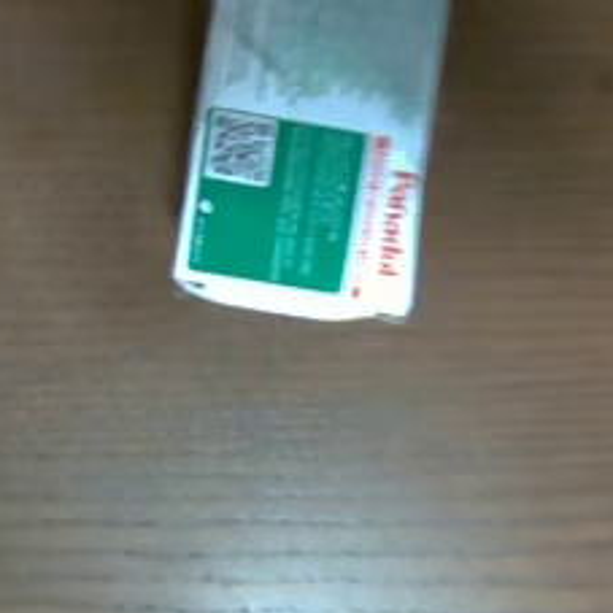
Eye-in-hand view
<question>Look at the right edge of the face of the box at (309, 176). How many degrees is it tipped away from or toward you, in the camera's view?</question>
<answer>0°</answer>
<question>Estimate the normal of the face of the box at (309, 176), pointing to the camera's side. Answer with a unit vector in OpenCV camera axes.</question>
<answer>[0.00, 0.07, -1.00]</answer>
